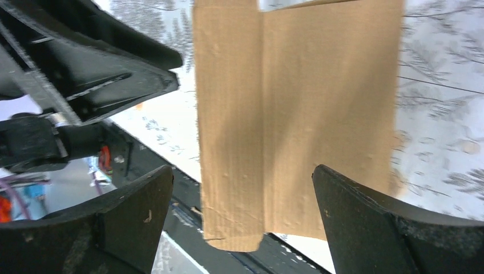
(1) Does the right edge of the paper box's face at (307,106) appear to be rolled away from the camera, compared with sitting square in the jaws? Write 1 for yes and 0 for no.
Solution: 0
